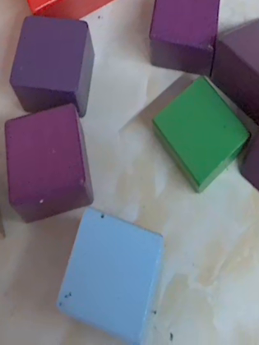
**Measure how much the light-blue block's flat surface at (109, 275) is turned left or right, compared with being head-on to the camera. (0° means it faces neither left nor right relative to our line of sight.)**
left by 7°

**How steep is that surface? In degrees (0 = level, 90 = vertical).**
2°

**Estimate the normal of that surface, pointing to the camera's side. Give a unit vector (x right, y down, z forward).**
x=-0.09, y=-0.22, z=-0.97

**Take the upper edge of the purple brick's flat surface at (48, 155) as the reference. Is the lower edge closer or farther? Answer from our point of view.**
closer

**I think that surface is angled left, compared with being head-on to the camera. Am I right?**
yes

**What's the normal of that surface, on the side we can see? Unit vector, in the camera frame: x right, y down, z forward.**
x=-0.09, y=-0.20, z=-0.98

